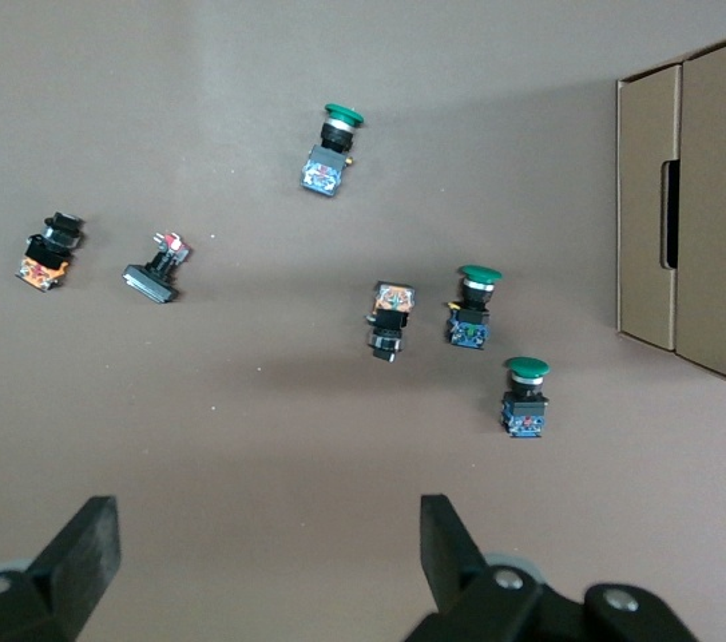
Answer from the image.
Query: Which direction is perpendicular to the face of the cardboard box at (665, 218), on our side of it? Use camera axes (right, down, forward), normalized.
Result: (-0.99, 0.12, -0.04)
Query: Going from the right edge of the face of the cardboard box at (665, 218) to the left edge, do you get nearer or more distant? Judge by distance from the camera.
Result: more distant
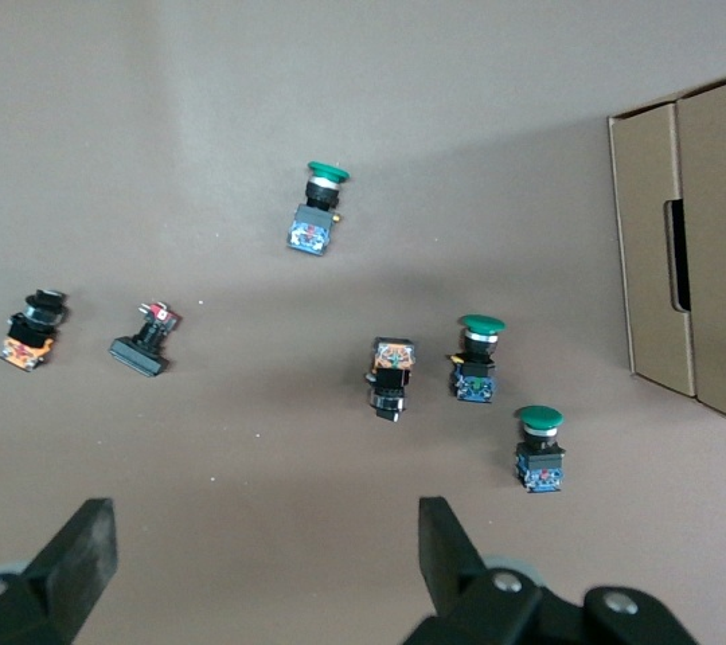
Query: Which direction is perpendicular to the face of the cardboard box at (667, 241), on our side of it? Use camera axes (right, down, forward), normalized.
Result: (-0.98, 0.19, -0.05)
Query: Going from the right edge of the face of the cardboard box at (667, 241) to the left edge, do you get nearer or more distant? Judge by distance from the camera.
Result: more distant
